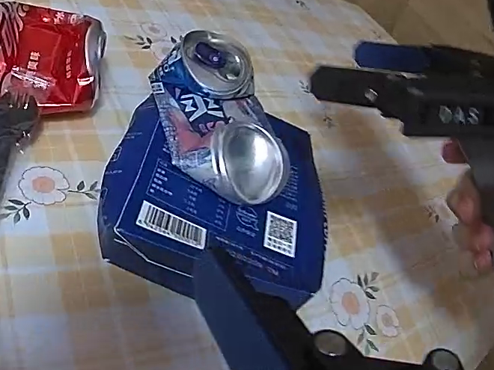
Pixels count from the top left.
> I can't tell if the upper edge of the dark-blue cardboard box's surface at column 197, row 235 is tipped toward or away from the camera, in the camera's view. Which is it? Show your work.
Normal (right, down, forward): (0.47, -0.64, -0.61)
Result: Away.
